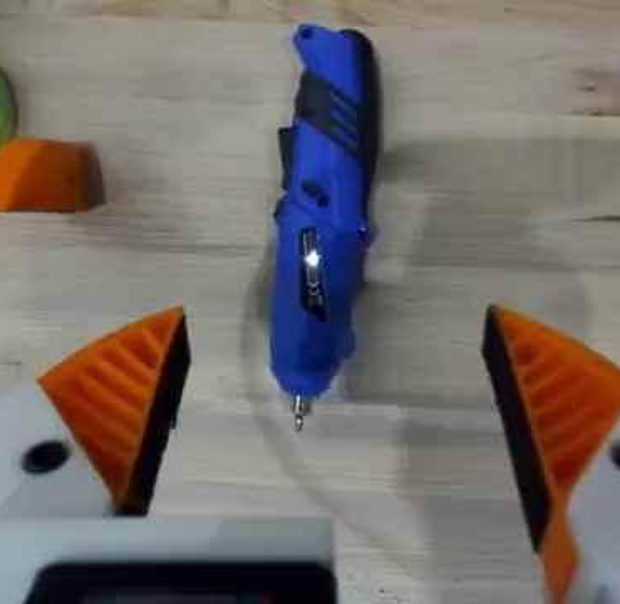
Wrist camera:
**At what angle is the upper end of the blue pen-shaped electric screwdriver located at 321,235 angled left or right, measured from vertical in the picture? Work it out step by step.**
Ends: upper 347,29; lower 296,430
Result: Right by 7 deg.

